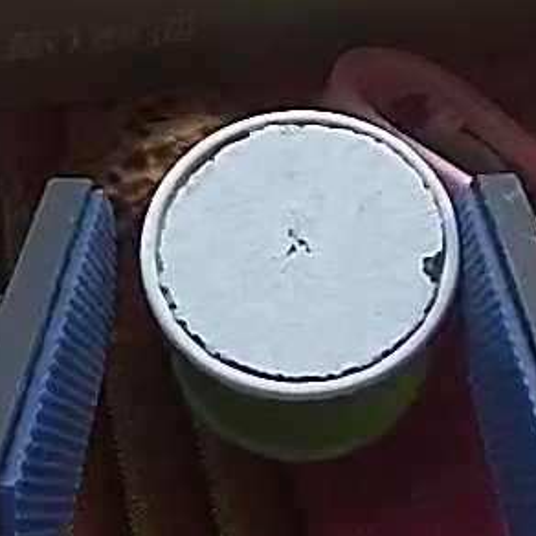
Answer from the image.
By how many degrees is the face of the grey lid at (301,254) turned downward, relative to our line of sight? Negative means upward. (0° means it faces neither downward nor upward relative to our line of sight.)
-22

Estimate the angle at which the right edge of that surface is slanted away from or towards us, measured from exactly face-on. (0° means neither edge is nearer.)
2° away

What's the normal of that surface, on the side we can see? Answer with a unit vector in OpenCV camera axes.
x=0.01, y=-0.36, z=-0.93

